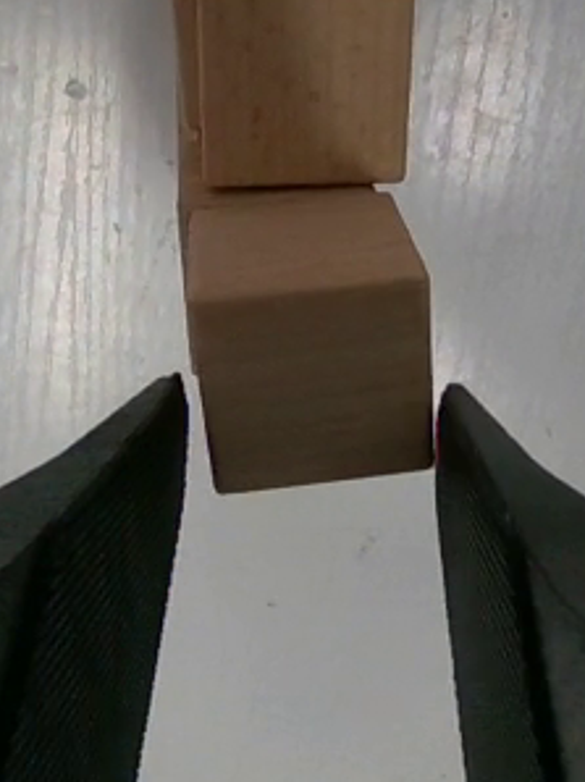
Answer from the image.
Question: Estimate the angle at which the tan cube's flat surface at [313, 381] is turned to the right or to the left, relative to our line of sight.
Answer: To the right by 5°

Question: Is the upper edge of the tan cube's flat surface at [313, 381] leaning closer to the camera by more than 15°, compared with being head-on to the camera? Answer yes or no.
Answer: Yes

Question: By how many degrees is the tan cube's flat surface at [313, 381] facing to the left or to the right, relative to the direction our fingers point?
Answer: To the right by 8°

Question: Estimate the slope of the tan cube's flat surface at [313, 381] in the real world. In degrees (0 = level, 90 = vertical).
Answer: 1°

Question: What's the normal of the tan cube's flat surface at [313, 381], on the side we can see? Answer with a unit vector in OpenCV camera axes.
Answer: [0.06, 0.52, -0.85]

